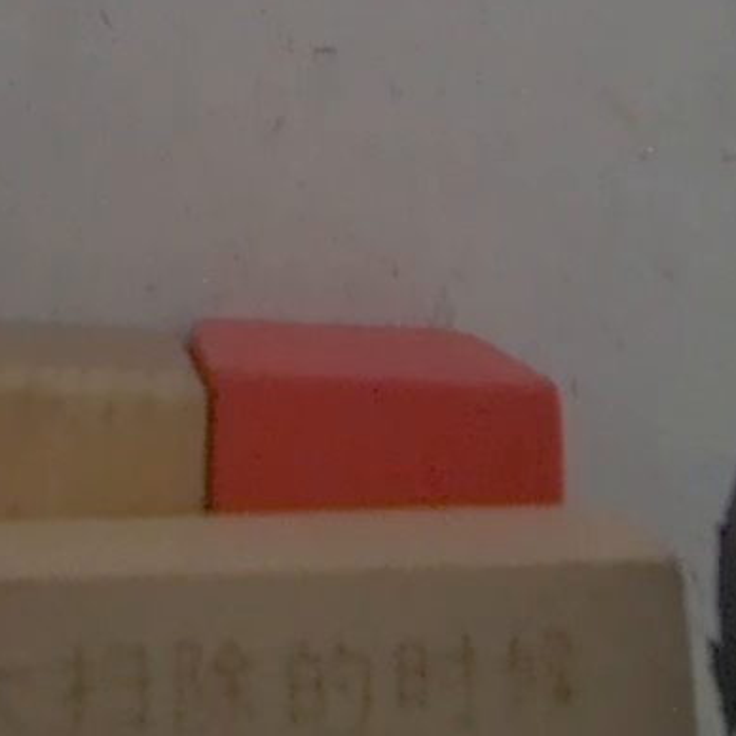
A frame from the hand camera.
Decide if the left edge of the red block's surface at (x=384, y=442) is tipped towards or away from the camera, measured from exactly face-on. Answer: towards the camera
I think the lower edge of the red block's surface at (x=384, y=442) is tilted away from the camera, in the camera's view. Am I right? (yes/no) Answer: yes
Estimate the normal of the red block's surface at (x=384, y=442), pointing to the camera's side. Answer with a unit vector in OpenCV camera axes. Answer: [0.20, 0.18, -0.96]
